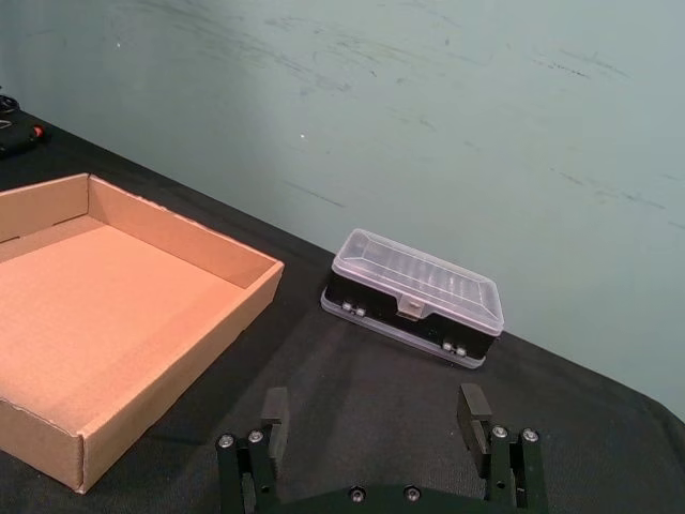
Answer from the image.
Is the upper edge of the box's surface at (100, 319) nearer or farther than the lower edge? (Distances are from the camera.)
Farther
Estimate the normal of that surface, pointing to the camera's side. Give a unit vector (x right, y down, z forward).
x=0.31, y=-0.84, z=-0.45
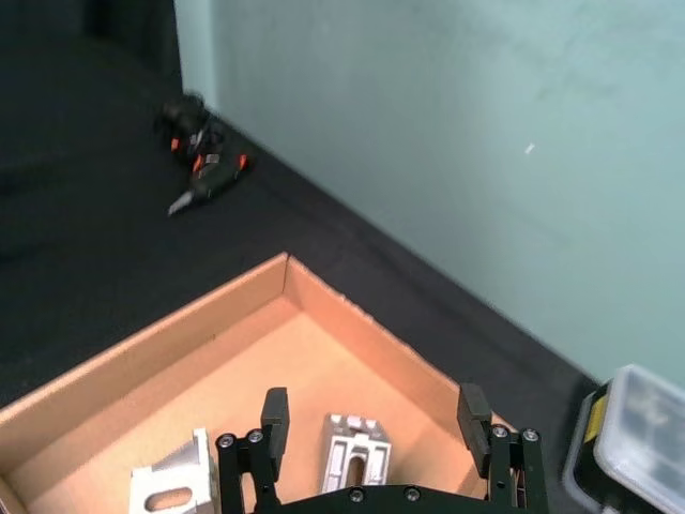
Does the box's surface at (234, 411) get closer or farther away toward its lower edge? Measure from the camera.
Closer
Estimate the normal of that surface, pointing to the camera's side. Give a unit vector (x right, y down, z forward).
x=0.21, y=-0.72, z=-0.66
